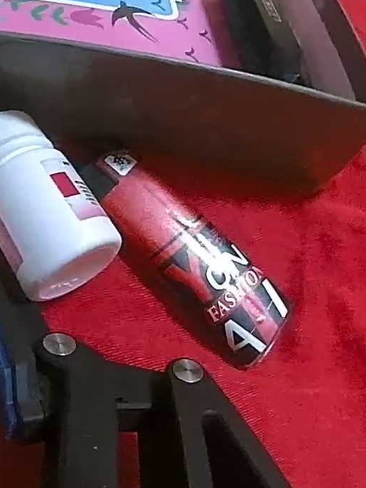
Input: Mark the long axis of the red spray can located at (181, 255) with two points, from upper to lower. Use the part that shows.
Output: (89, 157) and (263, 358)
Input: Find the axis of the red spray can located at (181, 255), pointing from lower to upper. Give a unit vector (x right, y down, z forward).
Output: [-0.70, -0.72, -0.04]
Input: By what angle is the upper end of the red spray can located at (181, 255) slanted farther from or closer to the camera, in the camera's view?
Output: Closer to the camera by 4 degrees.
